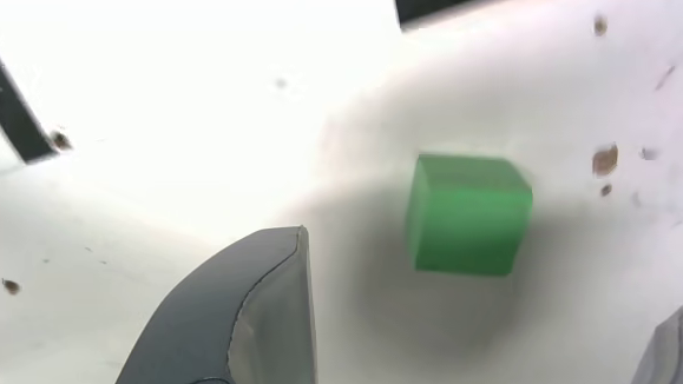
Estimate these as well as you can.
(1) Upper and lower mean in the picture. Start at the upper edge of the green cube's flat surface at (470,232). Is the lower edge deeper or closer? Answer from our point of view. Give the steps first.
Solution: Normal (right, down, forward): (-0.03, 0.38, -0.93)
Result: Deeper
